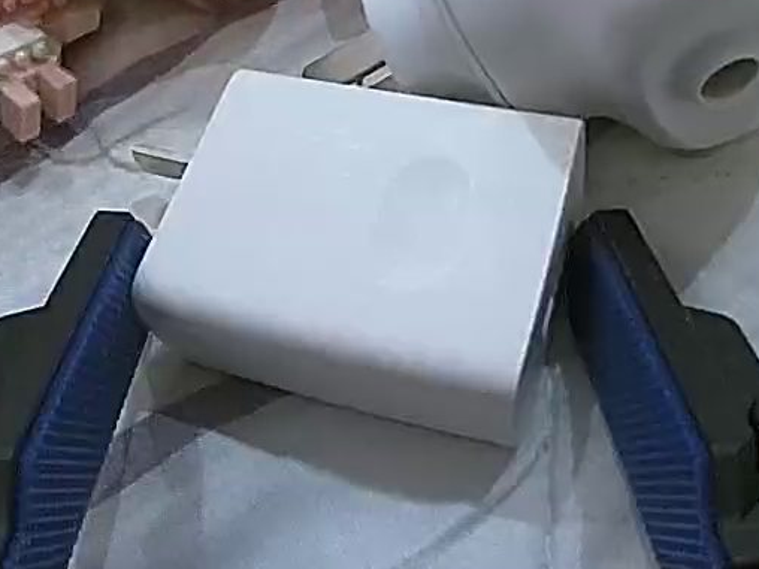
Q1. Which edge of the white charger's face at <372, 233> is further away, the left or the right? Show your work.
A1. Normal (right, down, forward): (-0.16, -0.40, -0.90)
Result: The left edge

